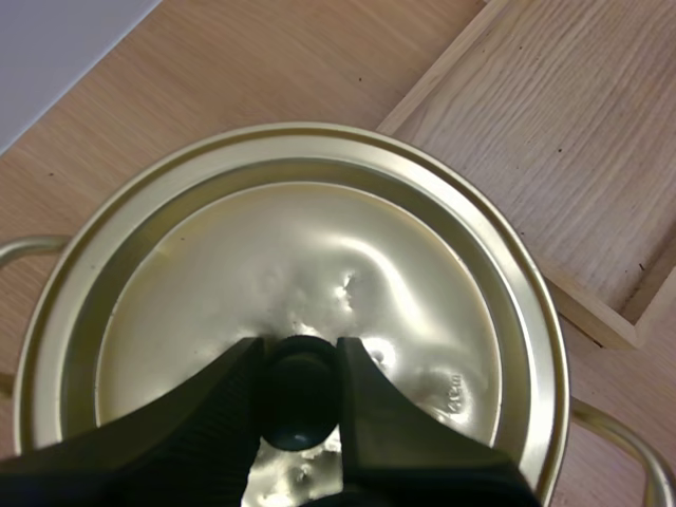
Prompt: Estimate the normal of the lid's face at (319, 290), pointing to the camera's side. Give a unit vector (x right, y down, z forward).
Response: [0.01, -0.08, -1.00]

